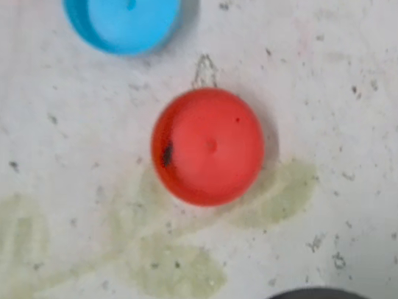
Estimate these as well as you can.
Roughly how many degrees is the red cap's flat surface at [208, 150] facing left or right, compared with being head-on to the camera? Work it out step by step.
Normal (right, down, forward): (-0.10, 0.03, -0.99)
Result: 4° left
